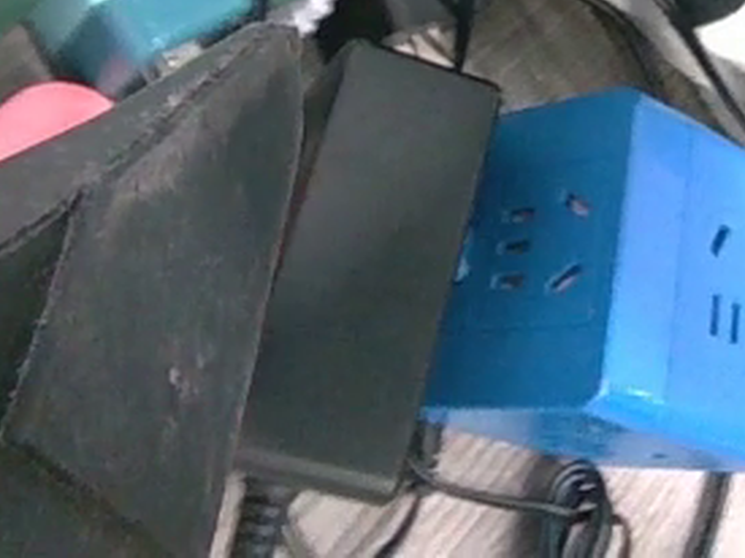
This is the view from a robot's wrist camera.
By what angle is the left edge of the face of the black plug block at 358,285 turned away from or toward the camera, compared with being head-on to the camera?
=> Toward by 12°
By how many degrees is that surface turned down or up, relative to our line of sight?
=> Up by 5°
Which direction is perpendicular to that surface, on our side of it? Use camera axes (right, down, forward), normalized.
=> [0.21, -0.08, -0.97]
